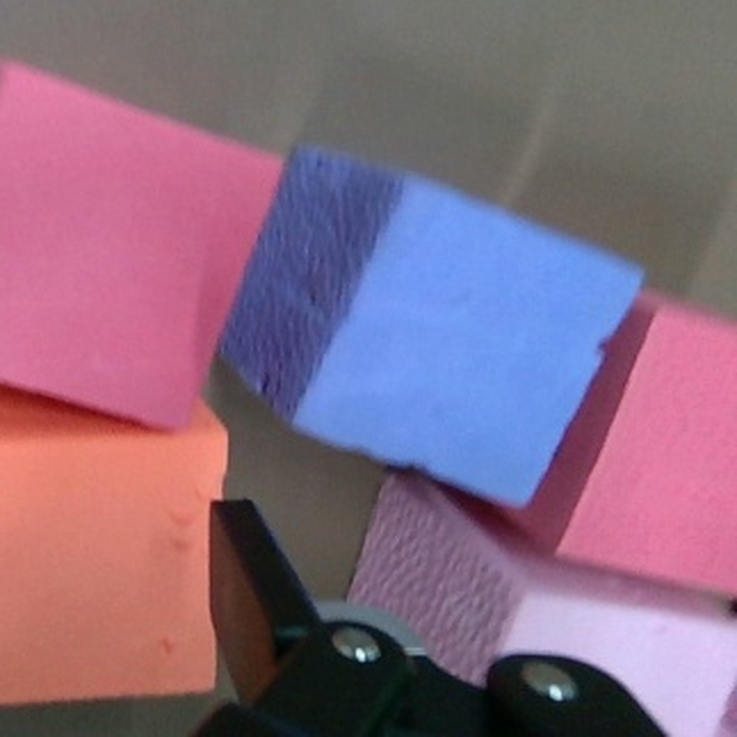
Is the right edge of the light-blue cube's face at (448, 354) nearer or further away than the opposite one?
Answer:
Further away
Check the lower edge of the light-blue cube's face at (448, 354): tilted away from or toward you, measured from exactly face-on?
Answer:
Away
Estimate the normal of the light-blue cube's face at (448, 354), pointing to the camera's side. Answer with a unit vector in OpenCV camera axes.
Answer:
[0.45, 0.34, -0.83]
